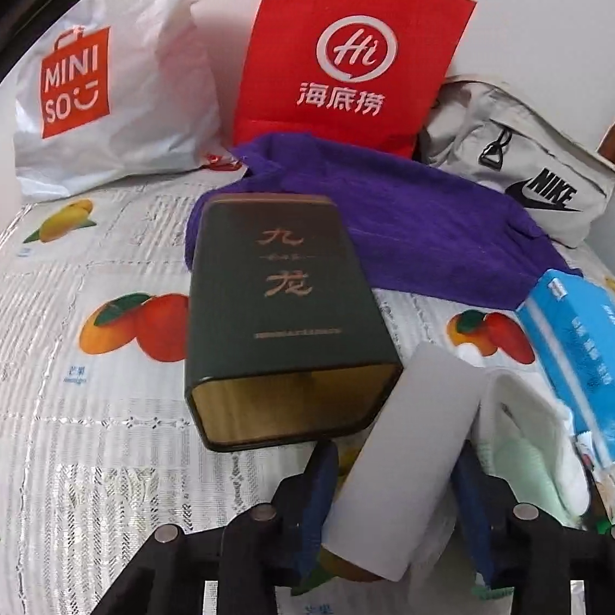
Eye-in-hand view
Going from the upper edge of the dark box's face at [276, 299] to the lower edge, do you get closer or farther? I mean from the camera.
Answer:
closer
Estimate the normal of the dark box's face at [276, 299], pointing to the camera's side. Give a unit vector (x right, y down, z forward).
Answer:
x=0.13, y=-0.69, z=-0.72
